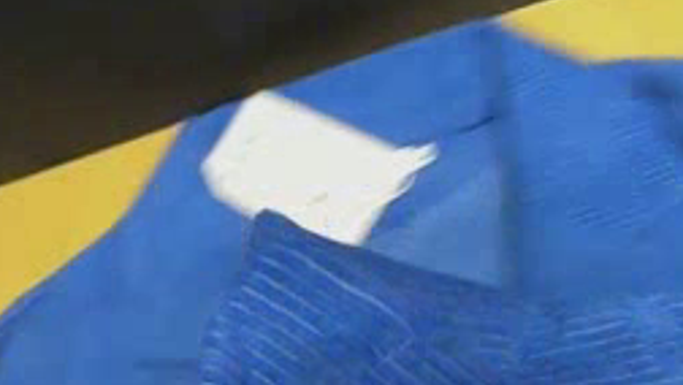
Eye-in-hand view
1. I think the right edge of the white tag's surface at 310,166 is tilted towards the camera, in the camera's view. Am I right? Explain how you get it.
Normal (right, down, forward): (-0.27, -0.57, -0.78)
Result: yes
